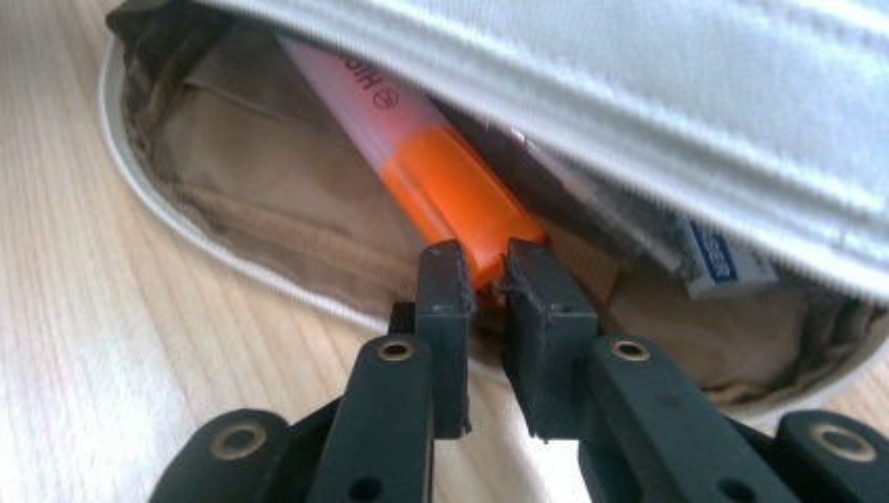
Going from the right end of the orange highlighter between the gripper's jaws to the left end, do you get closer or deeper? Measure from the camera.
deeper
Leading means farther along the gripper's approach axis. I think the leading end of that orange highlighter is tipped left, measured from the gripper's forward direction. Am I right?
yep
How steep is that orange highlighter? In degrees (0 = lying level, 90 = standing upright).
2°
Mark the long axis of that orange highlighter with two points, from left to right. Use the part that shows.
(288,29) and (522,261)
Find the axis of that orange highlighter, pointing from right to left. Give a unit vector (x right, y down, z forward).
(-0.66, -0.70, 0.28)
